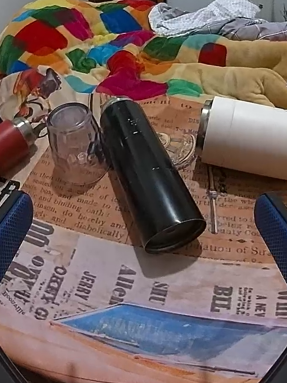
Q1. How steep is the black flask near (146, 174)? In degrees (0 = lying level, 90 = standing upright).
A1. 0 deg

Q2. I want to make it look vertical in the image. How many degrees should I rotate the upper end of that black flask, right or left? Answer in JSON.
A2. {"turn": "right", "degrees": 28}

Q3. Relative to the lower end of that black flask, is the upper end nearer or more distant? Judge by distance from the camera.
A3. More distant

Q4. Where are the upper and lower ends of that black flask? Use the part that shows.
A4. (108, 101) and (185, 246)

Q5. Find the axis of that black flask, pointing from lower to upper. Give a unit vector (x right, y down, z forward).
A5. [-0.37, -0.75, 0.55]

